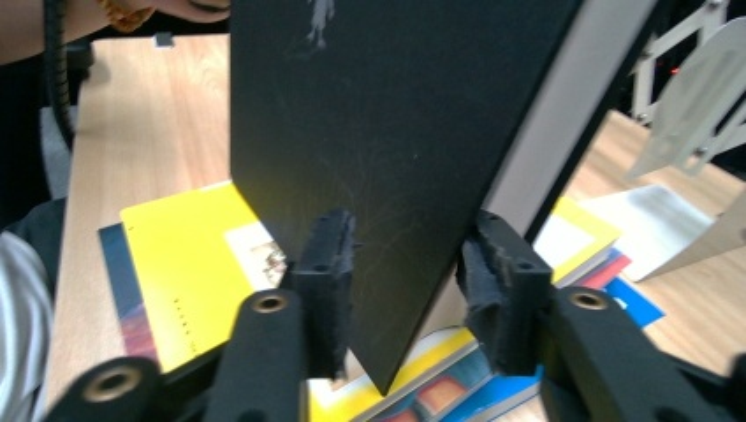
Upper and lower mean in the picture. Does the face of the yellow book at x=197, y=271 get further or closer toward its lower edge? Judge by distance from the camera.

closer

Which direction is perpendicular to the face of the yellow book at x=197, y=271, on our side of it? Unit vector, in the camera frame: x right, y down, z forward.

[0.08, -0.74, -0.66]

